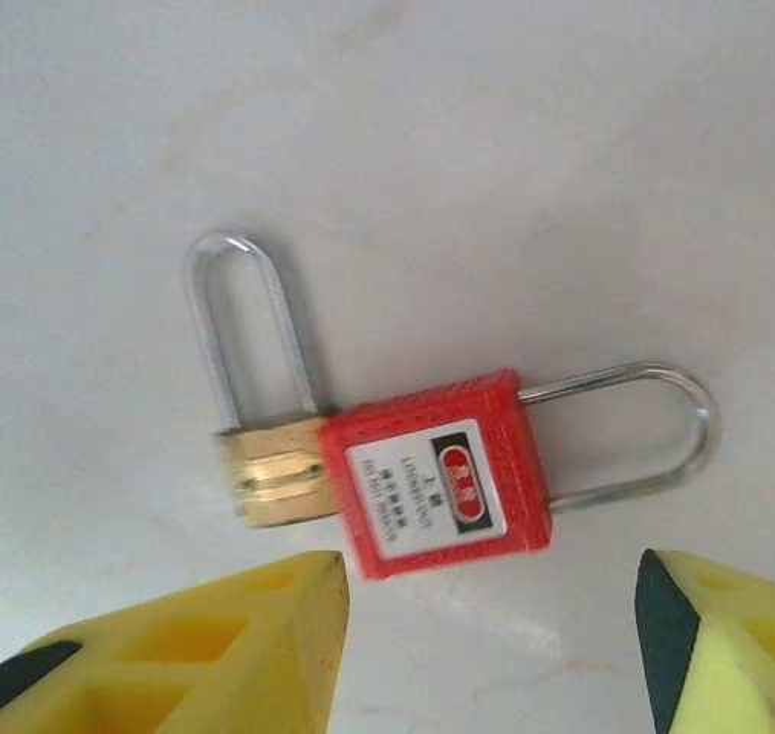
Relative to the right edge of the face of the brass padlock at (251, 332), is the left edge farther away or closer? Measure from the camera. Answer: Farther away.
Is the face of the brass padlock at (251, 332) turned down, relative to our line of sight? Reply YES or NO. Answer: YES
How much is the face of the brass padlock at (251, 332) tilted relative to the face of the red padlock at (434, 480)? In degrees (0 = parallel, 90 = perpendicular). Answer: 0 deg.
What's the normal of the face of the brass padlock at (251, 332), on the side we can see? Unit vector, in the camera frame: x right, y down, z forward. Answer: x=-0.30, y=0.18, z=-0.94
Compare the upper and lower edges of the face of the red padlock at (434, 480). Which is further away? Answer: Lower.
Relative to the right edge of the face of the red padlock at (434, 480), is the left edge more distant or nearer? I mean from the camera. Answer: More distant.
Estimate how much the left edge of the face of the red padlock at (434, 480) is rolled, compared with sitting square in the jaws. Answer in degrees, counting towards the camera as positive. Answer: -8
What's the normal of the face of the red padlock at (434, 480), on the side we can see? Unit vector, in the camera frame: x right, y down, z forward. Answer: x=-0.30, y=0.18, z=-0.94
